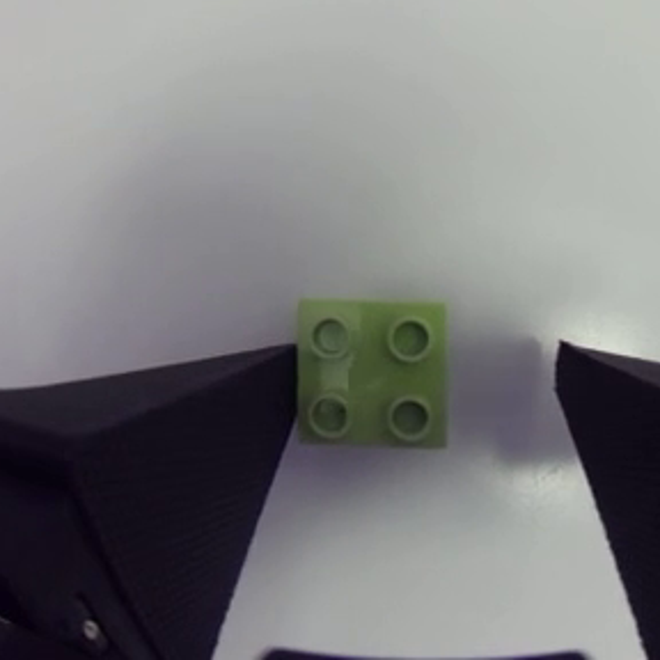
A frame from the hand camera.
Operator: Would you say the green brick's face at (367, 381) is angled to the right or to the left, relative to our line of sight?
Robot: Left.
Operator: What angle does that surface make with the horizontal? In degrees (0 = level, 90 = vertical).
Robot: 4°.
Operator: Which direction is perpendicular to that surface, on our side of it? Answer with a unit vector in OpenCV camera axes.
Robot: (-0.22, 0.07, -0.97)
